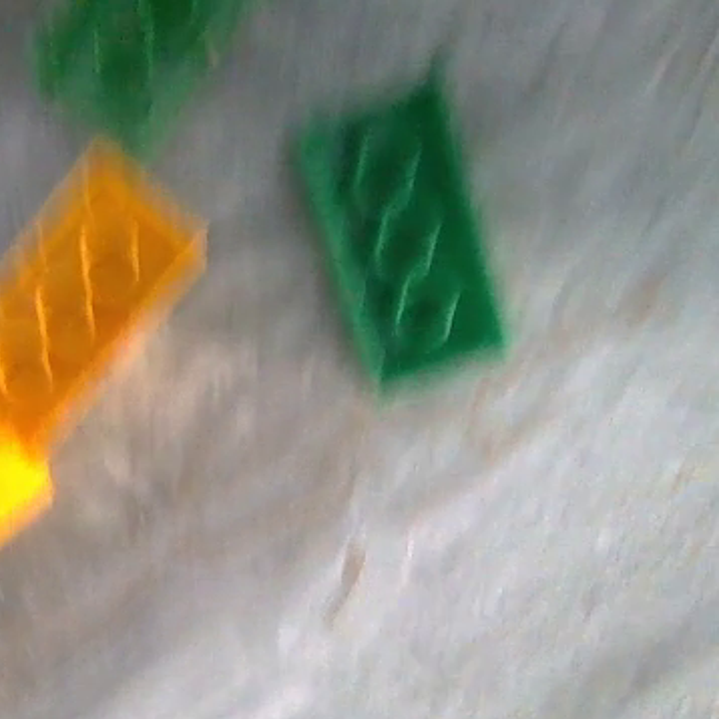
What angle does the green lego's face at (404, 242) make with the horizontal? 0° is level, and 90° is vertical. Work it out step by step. Normal (right, down, forward): x=0.24, y=0.10, z=-0.96
Up: x=0.27, y=0.11, z=-0.96
Result: 2°
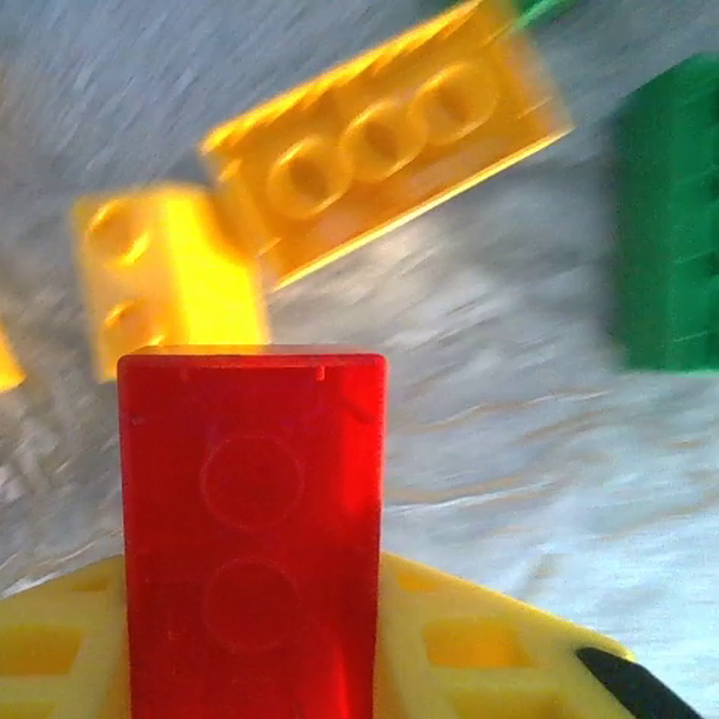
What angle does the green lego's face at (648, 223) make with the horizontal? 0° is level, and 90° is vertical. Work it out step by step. Normal (right, down, forward): x=-1.00, y=0.00, z=-0.08
Up: x=0.27, y=0.00, z=-0.96
Result: 79°
